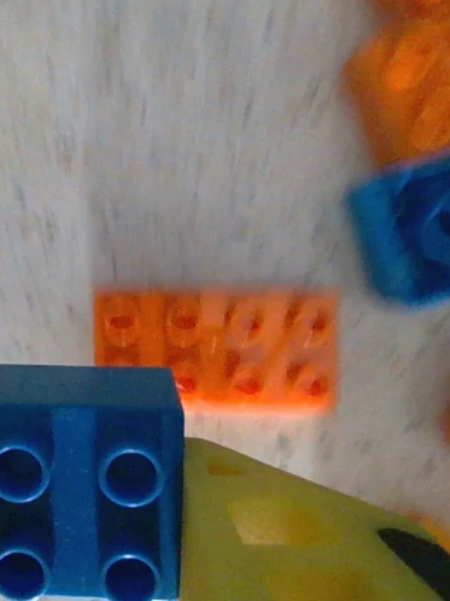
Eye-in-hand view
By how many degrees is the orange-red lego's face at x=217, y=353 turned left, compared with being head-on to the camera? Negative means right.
-5

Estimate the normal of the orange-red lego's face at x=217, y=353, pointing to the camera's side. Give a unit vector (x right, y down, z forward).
[0.11, -0.03, -0.99]

